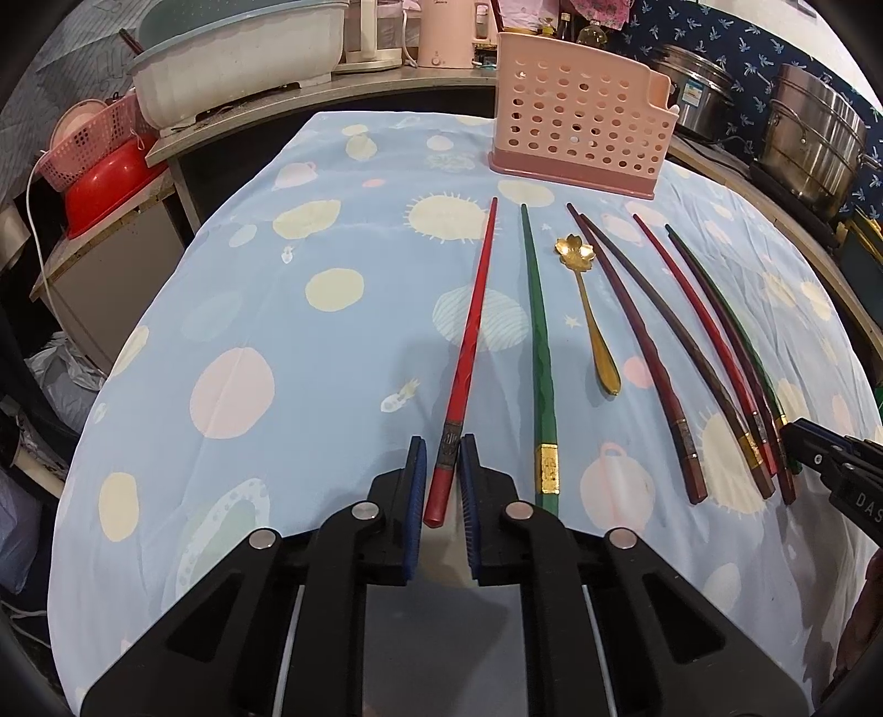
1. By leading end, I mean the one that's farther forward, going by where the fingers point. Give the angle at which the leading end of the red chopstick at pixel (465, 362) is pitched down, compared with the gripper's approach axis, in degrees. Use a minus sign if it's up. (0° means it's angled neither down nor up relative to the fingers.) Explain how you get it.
Ends: upper (495, 197); lower (431, 527)
Axis, lower to upper (right, down, forward): (0.19, -0.77, 0.60)
Fingers: (-0.01, -0.27, 0.96)
Result: -37
